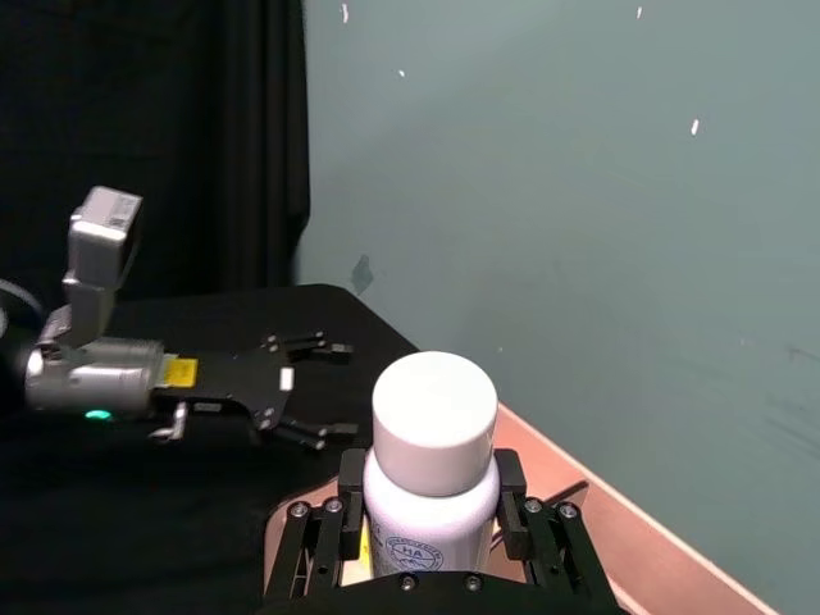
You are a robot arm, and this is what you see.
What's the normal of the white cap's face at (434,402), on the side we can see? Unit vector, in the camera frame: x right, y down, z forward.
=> [-0.02, -0.79, -0.62]
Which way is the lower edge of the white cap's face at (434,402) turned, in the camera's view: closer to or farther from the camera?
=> Closer
